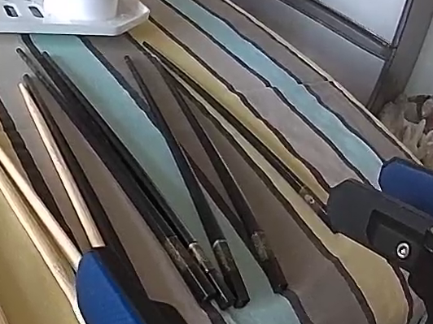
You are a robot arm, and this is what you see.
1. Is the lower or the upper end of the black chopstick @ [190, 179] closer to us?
the lower end
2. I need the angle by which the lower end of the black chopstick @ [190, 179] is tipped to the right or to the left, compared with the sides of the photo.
25 deg to the right
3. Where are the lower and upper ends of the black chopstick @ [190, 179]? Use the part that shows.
[243, 306] and [124, 56]
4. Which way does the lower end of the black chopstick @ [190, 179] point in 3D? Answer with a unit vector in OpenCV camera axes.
(0.38, 0.63, -0.67)
